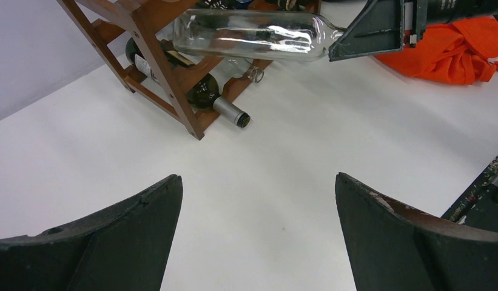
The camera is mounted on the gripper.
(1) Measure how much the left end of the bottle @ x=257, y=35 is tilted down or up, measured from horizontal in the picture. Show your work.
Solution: Ends: left x=171, y=31; right x=342, y=39
Result: 2° up.
